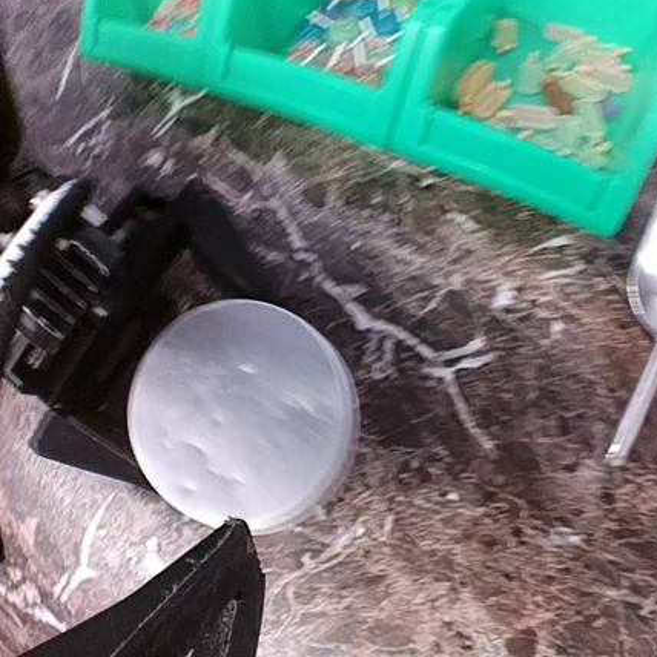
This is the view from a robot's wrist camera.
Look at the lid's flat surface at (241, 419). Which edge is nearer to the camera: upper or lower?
The lower edge.
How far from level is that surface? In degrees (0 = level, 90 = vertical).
3 deg.
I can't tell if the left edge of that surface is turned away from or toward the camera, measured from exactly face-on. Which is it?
Away.
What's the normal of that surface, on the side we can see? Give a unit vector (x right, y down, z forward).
[-0.09, -0.31, -0.95]
